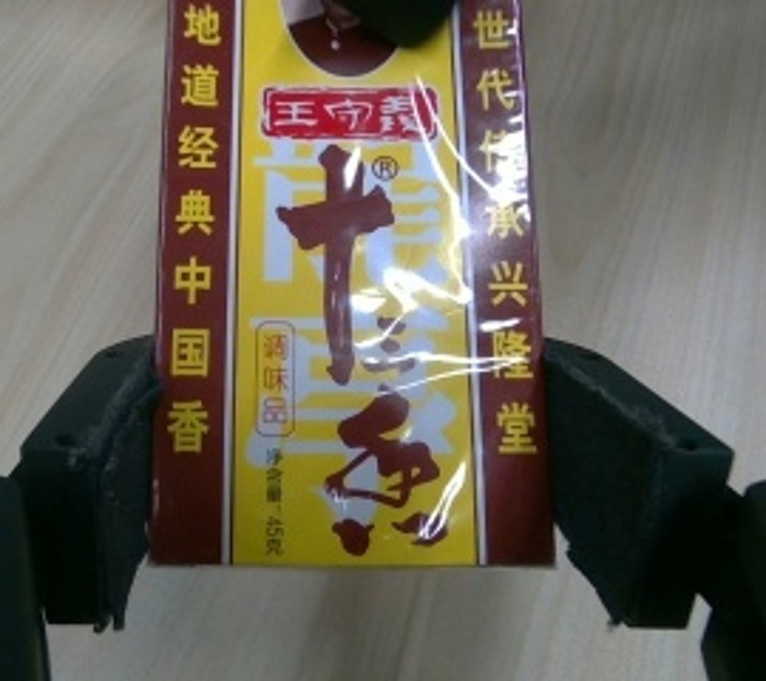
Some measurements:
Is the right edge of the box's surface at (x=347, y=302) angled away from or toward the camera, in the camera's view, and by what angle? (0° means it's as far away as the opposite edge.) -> 5° away from the camera.
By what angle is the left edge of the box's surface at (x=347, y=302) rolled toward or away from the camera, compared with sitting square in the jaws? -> 1° away from the camera.
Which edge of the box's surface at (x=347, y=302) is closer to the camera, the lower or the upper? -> The lower edge.
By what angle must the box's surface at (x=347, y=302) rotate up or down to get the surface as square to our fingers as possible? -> Turn it 30° down.
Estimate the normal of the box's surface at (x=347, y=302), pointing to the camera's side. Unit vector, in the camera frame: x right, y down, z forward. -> [0.13, -0.22, -0.97]
